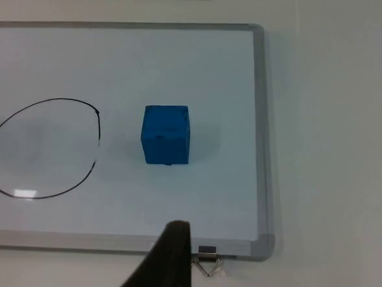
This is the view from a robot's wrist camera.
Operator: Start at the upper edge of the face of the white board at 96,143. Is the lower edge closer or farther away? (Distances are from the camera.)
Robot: Closer.
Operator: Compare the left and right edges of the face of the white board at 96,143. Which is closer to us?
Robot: Right.
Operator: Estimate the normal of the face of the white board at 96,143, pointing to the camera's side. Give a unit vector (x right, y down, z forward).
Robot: (-0.07, -0.64, -0.77)
